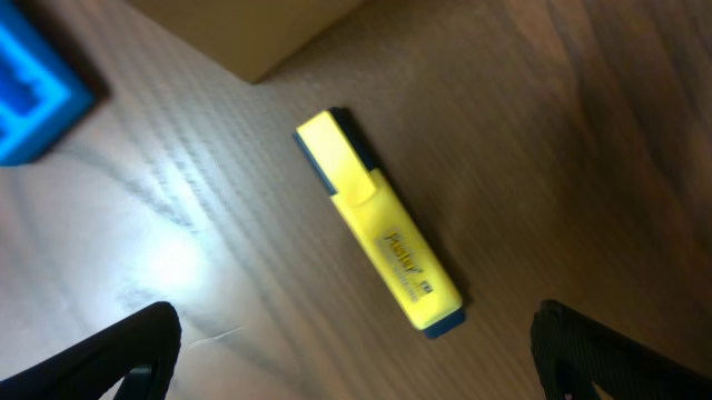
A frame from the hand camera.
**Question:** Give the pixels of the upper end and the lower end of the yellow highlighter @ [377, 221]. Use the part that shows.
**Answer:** [312, 118] and [446, 331]

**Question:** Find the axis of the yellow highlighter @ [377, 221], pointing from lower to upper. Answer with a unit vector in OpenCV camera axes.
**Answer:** x=-0.53, y=-0.84, z=-0.12

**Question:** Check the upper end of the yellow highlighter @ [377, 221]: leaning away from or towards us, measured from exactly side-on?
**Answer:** towards

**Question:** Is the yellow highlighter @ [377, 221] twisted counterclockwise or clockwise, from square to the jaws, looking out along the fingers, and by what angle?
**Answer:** CCW by 34°

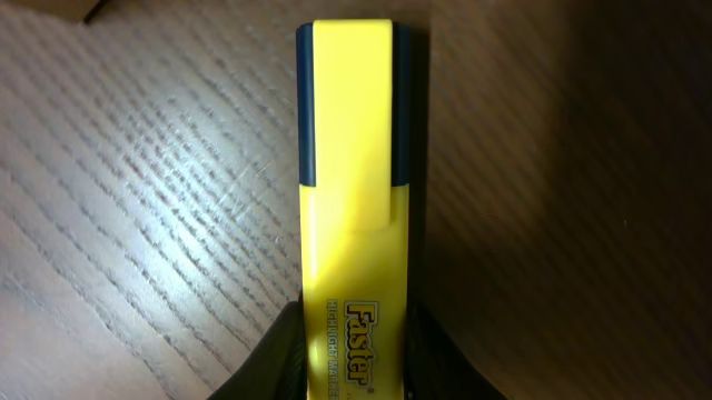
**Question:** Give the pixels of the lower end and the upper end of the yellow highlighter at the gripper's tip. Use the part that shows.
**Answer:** [357, 399] and [347, 20]

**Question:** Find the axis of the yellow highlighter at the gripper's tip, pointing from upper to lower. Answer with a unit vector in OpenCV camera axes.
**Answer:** x=0.02, y=0.99, z=0.15

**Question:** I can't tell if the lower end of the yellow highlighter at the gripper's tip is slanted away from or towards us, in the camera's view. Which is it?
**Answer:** away

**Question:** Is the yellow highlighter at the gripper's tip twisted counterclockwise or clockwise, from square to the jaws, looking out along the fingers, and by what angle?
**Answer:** CCW by 2°

